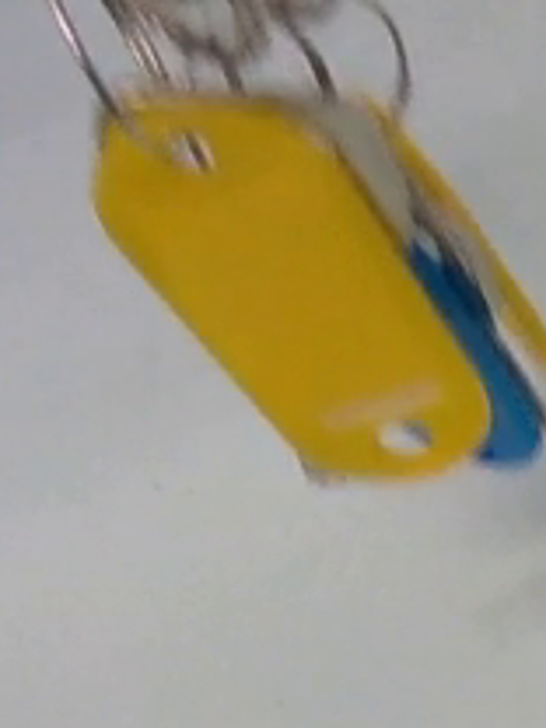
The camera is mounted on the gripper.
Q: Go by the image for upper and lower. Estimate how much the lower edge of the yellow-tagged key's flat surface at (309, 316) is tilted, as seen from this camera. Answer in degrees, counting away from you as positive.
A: 36
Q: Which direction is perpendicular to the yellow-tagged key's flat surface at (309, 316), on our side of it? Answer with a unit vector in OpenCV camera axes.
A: x=0.11, y=0.61, z=-0.79
